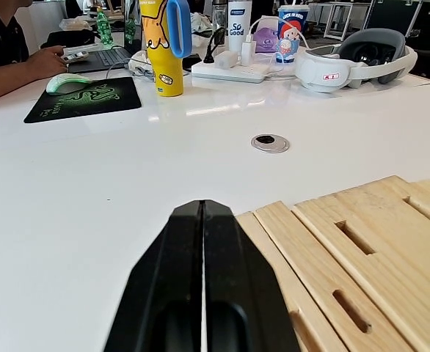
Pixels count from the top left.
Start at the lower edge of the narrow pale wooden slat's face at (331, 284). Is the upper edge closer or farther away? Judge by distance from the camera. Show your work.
Normal (right, down, forward): (0.05, -0.81, -0.58)
Result: Farther away.
